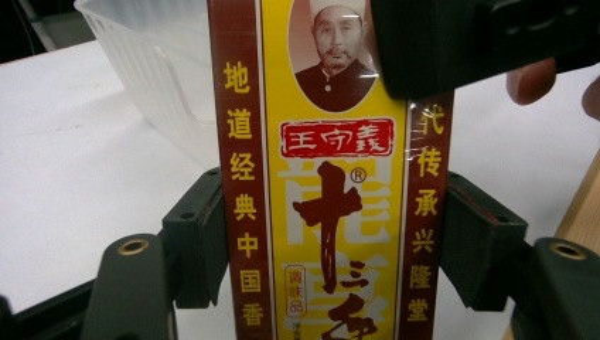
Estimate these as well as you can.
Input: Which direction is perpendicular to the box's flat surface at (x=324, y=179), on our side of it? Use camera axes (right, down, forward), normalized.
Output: x=0.01, y=0.23, z=-0.97
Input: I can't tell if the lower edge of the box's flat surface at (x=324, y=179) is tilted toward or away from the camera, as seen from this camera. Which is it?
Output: Away
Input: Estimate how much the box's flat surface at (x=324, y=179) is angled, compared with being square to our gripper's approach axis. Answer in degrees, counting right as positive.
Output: 0
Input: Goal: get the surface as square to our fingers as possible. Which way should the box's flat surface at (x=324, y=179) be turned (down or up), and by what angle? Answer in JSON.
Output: {"turn": "down", "degrees": 4}
